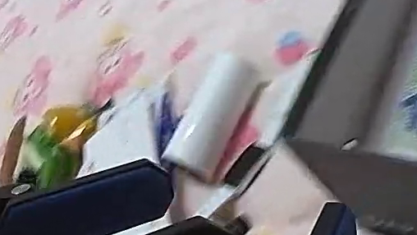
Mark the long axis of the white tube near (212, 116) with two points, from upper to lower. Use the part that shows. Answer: (243, 58) and (183, 174)
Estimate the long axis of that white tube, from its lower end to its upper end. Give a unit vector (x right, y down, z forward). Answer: [0.46, -0.84, 0.29]
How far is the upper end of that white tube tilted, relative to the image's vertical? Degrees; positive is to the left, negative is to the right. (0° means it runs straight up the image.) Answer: -28
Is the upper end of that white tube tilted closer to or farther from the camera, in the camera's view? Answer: farther
